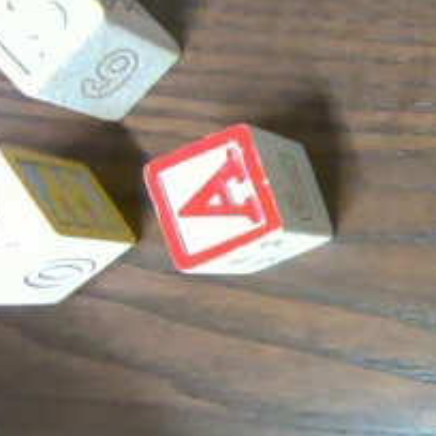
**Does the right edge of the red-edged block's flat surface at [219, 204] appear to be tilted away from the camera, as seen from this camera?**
Nope

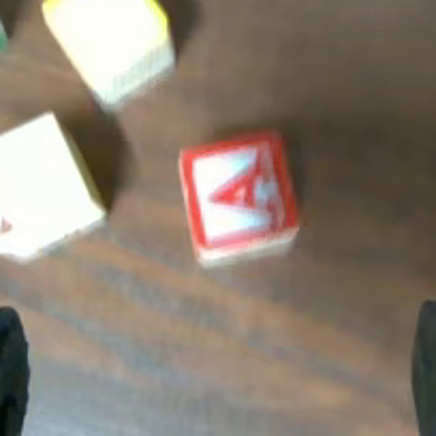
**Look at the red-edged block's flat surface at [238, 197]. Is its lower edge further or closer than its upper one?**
Closer

